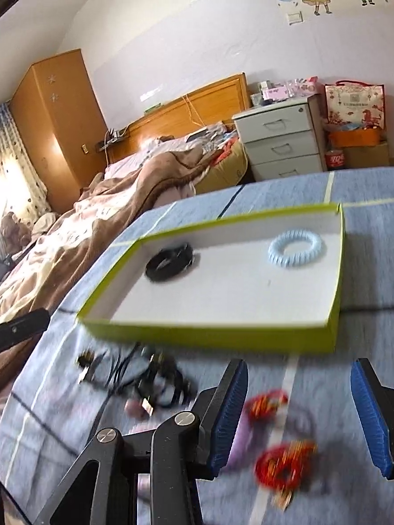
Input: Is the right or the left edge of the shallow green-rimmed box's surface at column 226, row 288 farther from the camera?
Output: left
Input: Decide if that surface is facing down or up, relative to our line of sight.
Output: up
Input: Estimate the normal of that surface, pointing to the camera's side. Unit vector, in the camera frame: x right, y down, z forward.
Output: (-0.44, -0.76, -0.48)
